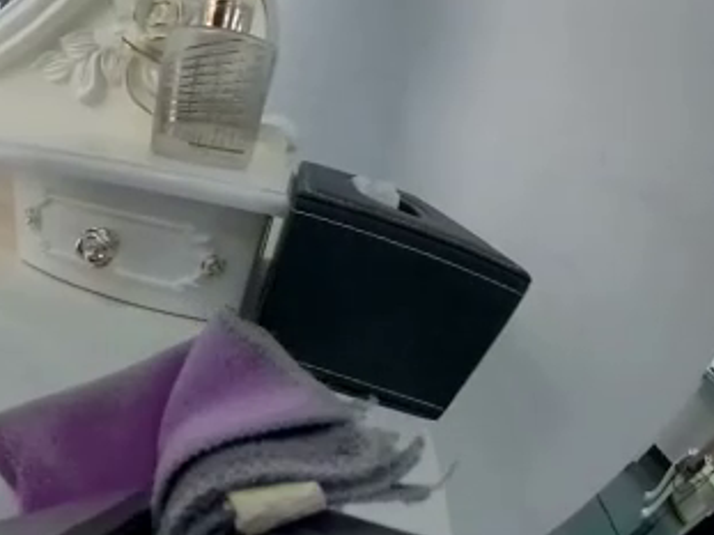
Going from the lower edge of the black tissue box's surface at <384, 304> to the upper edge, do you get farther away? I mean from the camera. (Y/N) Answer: N
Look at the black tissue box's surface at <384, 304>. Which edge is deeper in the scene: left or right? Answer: the right edge
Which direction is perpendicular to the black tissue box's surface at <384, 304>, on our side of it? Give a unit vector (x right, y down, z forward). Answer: (0.12, 0.32, -0.94)
